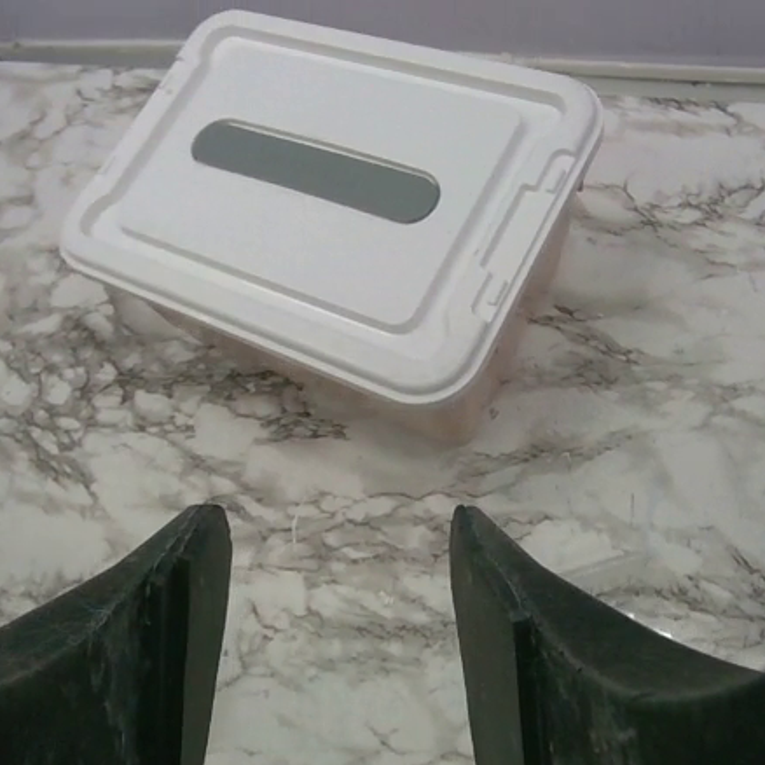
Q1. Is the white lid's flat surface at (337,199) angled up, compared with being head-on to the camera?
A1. yes

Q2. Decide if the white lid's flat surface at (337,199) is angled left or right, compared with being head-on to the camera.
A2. left

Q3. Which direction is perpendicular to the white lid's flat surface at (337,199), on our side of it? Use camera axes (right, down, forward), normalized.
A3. (-0.22, -0.41, -0.89)

